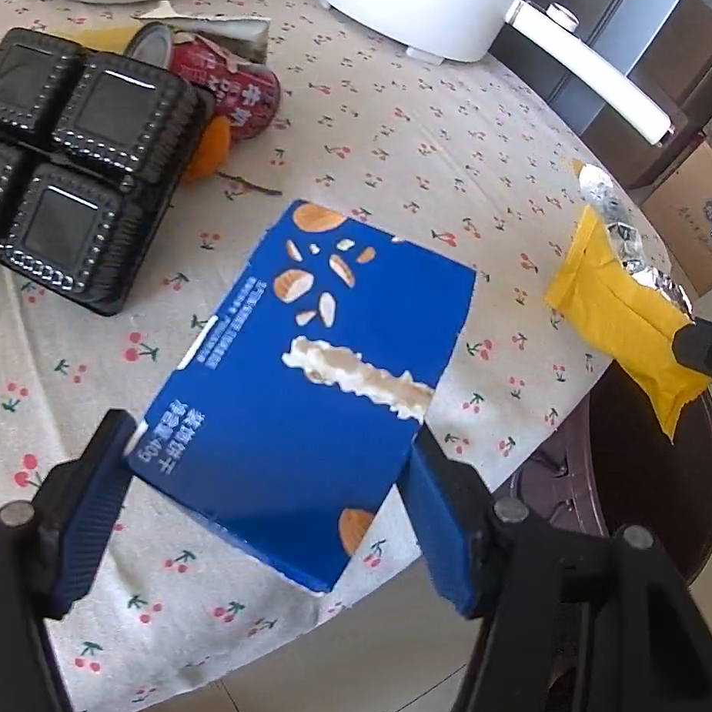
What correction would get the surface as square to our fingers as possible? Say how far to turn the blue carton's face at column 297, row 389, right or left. turn it 5 degrees right
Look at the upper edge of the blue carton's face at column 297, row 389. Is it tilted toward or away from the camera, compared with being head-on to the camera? away
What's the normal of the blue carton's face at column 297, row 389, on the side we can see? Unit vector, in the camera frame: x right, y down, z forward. (0.14, -0.38, -0.91)
